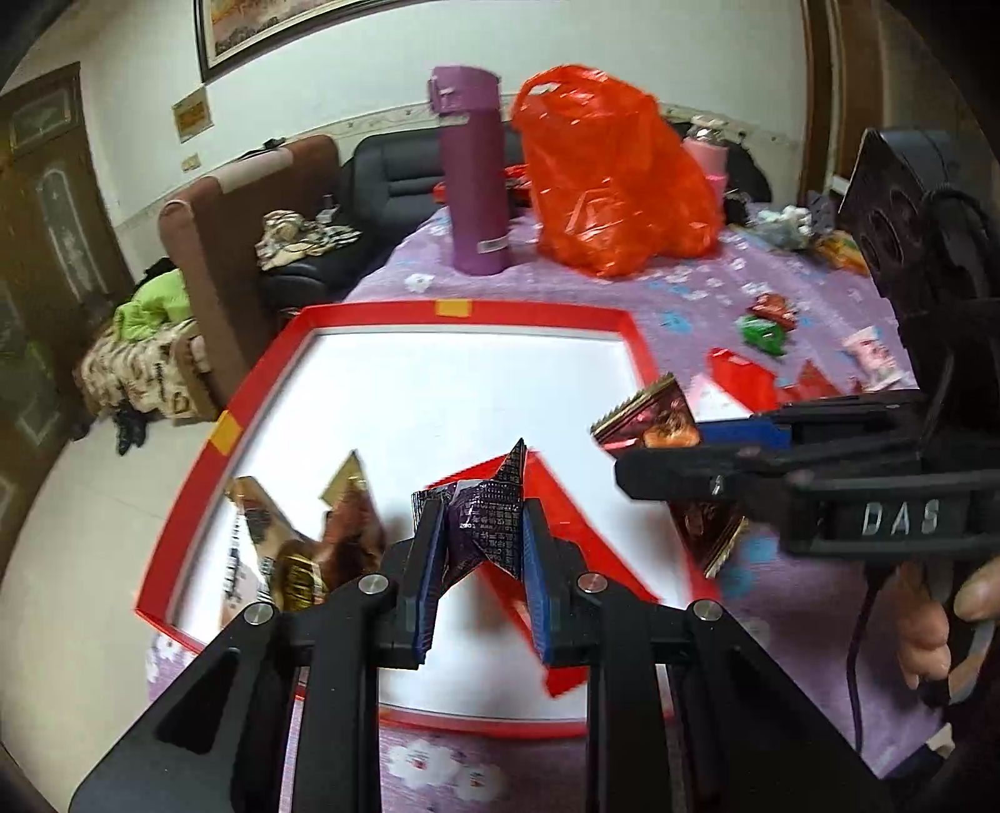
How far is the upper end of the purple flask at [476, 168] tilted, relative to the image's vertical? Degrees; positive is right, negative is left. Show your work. Ends: upper [464, 64]; lower [487, 275]
Result: -6
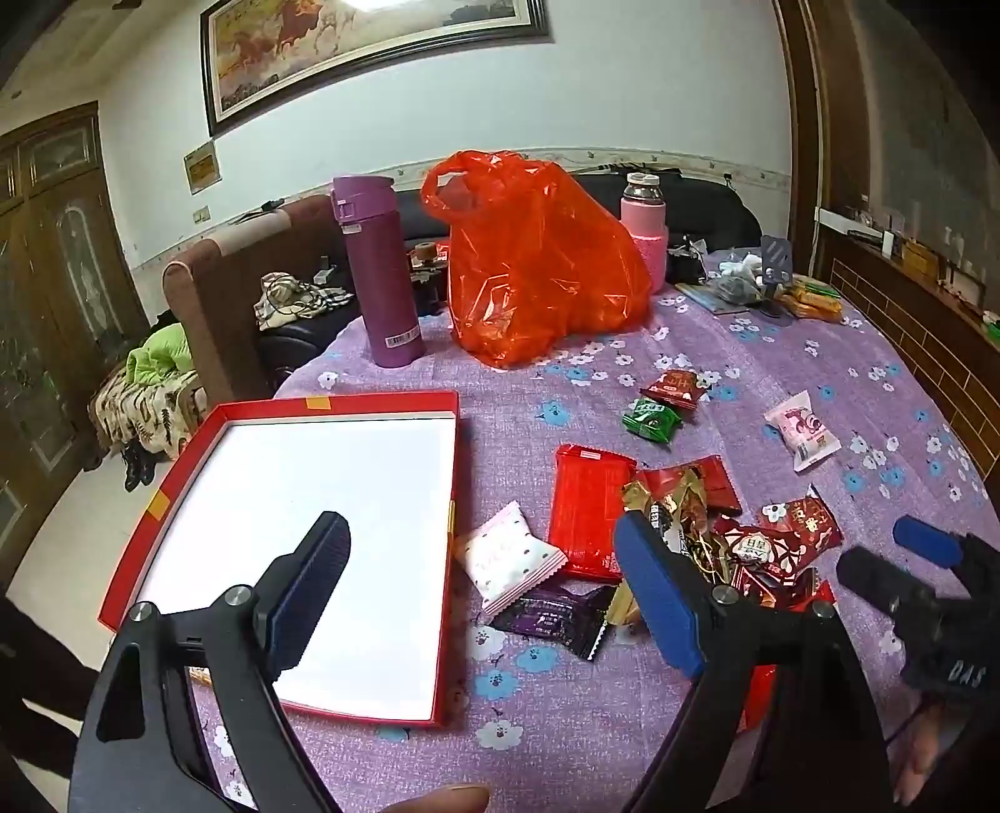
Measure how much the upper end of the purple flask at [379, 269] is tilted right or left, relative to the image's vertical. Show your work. Ends: upper [360, 171]; lower [402, 367]
Result: 12° left
